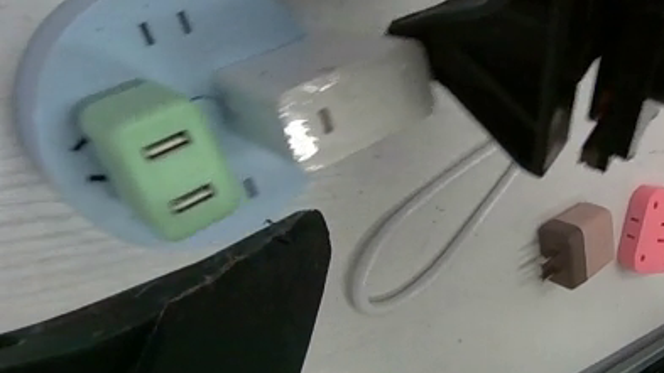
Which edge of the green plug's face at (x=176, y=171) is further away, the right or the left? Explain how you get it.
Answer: Normal (right, down, forward): x=0.47, y=0.17, z=-0.87
Result: Right
